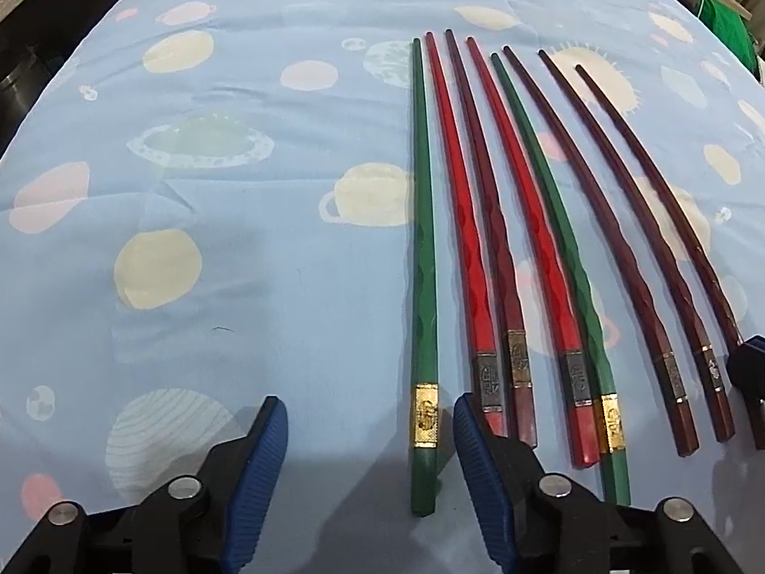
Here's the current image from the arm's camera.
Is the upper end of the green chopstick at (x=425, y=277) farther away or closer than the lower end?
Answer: farther away
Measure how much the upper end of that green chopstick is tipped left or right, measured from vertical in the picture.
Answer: left by 1 degree
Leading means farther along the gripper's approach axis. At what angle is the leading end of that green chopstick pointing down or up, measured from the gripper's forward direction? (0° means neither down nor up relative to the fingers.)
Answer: up by 46 degrees
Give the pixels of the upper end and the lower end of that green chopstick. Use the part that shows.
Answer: (x=416, y=38) and (x=422, y=516)
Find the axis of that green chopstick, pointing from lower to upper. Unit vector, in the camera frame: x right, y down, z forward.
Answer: [0.04, -0.87, 0.48]
